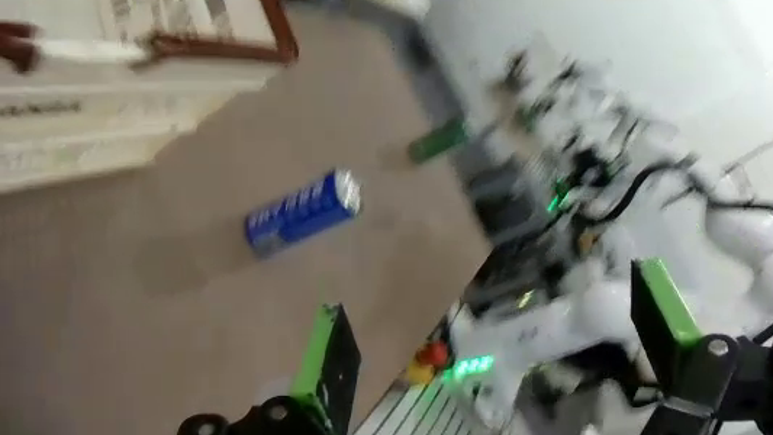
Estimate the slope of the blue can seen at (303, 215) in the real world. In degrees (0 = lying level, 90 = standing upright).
87°.
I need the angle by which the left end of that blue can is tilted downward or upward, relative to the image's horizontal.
Downward by 24°.
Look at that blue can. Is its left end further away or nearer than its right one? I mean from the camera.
Further away.
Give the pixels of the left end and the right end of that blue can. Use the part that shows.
(246, 240) and (360, 189)
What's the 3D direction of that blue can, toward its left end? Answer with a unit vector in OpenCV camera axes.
(-0.84, 0.35, 0.41)
